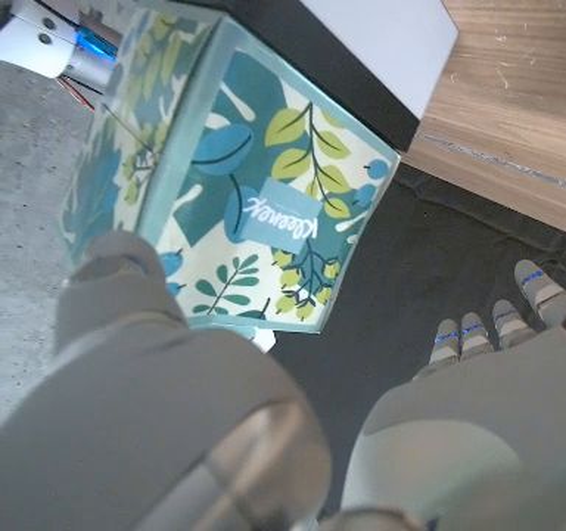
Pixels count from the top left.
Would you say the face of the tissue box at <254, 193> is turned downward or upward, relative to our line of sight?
Down.
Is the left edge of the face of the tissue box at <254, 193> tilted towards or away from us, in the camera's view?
Towards.
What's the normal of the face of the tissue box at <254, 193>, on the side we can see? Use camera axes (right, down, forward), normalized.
[0.46, 0.42, -0.79]
